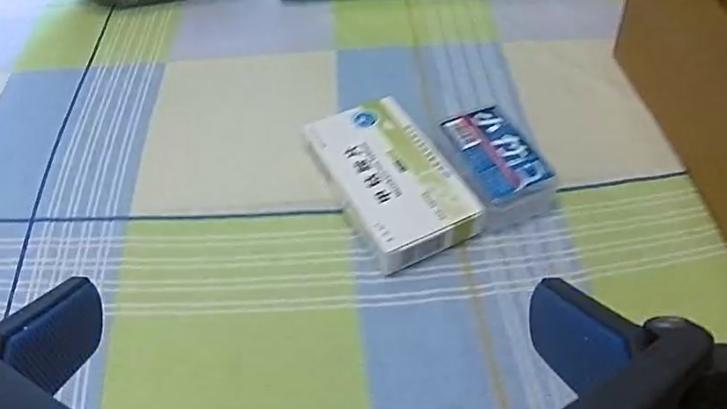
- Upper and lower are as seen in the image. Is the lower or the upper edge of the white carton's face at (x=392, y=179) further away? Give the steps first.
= Normal (right, down, forward): [0.02, -0.62, -0.78]
Result: the upper edge
